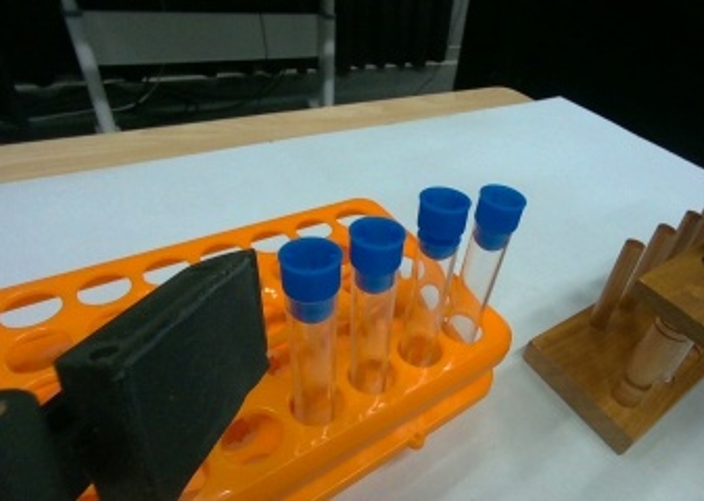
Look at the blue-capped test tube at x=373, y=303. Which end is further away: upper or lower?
lower

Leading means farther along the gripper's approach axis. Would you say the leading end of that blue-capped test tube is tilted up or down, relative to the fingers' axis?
down

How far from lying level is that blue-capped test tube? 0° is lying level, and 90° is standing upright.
88°

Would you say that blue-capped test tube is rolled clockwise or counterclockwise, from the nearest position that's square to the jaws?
clockwise

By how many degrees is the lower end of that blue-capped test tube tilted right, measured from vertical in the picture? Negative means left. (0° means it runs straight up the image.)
-5

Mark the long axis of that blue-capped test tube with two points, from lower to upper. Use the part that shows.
x=365, y=393 and x=380, y=217

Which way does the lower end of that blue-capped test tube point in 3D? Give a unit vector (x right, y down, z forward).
(-0.03, 0.80, 0.60)

